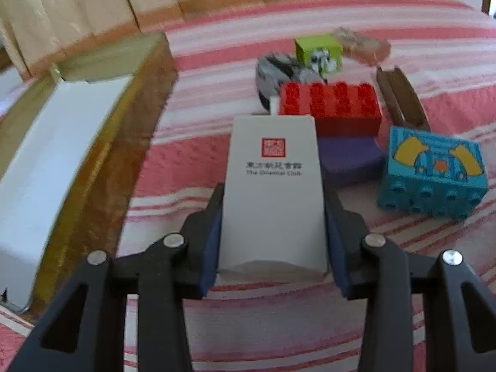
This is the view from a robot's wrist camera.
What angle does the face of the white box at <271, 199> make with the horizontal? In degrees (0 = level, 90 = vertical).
12 degrees

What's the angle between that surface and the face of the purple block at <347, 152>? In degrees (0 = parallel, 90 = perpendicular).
10 degrees

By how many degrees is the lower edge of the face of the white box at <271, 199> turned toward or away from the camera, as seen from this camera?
23 degrees toward

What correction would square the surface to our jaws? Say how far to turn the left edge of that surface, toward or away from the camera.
turn it 1 degree away from the camera

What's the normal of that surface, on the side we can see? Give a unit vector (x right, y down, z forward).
x=-0.05, y=-0.43, z=-0.90

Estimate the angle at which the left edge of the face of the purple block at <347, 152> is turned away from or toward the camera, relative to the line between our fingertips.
7 degrees away

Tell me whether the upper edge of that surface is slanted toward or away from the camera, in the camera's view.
away

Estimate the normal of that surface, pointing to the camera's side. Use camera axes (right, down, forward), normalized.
x=-0.19, y=-0.51, z=-0.84

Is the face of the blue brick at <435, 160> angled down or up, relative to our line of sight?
up

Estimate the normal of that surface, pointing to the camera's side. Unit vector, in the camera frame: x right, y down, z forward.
x=-0.16, y=-0.58, z=-0.80

